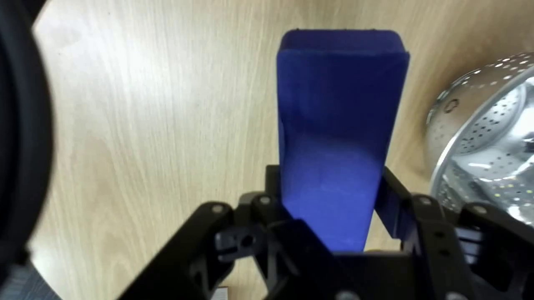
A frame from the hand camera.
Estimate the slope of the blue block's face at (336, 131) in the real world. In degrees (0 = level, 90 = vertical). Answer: 16°
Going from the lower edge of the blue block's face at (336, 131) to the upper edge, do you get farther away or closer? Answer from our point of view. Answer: Closer
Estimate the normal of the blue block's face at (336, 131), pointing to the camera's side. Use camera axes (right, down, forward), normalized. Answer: [-0.11, 0.50, -0.86]
